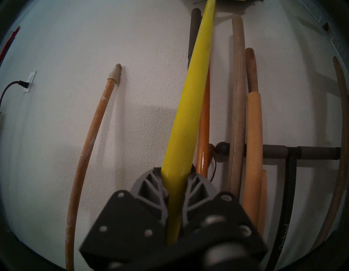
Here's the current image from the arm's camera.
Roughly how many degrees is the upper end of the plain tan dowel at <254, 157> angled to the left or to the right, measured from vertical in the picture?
2° right.

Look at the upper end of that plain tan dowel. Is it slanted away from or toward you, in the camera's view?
Away.

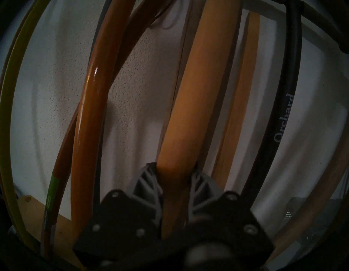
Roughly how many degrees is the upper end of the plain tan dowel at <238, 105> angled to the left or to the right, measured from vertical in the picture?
12° right.

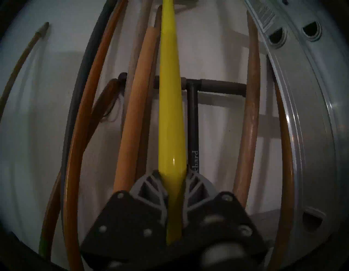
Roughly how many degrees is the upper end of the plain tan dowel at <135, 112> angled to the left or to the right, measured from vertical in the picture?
11° right.

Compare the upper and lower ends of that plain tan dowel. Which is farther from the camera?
Upper.

